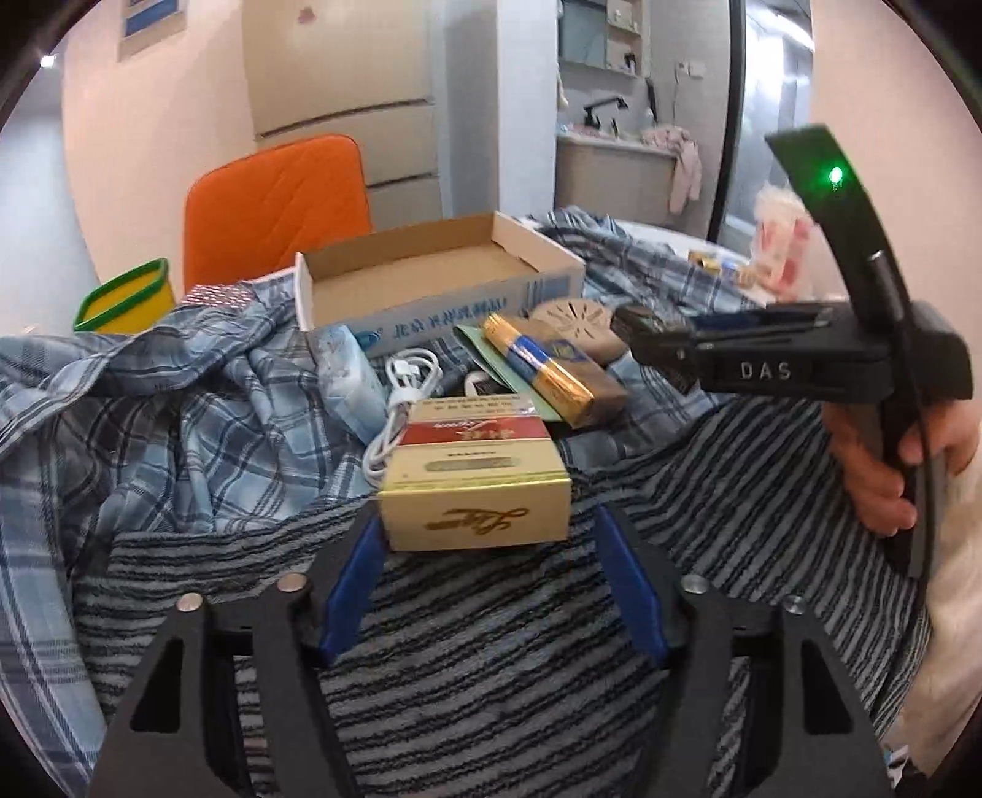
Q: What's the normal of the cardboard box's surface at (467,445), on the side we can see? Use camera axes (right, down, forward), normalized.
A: x=-0.06, y=-0.94, z=-0.35
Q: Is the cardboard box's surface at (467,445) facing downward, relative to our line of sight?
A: No.
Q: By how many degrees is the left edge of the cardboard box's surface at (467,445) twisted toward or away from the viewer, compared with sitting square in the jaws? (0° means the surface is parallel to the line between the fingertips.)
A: Away from the viewer by 4 degrees.
